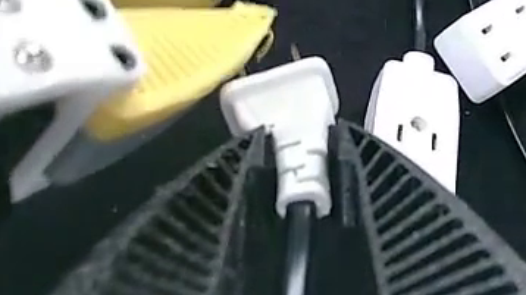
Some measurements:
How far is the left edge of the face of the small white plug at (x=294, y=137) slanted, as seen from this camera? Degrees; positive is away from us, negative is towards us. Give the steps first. Normal (right, down, forward): x=-0.18, y=-0.69, z=-0.70
Result: 12
